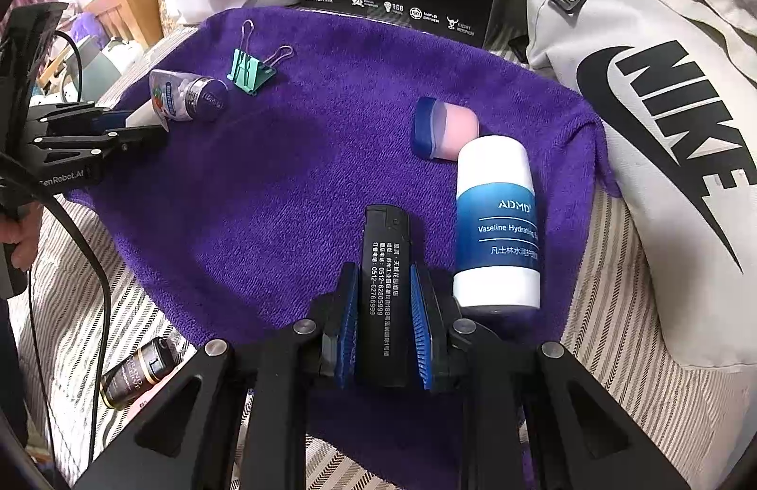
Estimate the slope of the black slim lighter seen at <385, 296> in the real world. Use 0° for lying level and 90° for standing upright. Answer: 5°
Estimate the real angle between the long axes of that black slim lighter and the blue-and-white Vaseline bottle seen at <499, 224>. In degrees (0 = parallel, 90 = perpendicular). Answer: 7°
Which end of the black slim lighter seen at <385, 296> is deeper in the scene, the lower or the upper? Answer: Upper
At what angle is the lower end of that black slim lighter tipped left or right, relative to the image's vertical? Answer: 3° left
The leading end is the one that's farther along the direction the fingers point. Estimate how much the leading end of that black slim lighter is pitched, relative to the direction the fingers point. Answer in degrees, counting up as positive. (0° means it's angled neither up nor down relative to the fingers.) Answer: 43
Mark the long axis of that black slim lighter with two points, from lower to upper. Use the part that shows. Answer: <380, 387> and <390, 205>
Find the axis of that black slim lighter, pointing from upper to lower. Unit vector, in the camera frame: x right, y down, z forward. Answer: (-0.06, 0.92, -0.39)
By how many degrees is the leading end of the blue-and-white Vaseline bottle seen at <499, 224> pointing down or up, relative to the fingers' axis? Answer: 46° up
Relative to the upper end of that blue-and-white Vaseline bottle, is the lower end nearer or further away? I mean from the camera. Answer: Nearer
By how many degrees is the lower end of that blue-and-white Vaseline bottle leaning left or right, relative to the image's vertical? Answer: 1° right
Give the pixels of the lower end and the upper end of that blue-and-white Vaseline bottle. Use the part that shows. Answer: <496, 312> and <494, 135>
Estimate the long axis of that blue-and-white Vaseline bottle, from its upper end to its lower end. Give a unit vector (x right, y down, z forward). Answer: (-0.17, 0.93, -0.32)
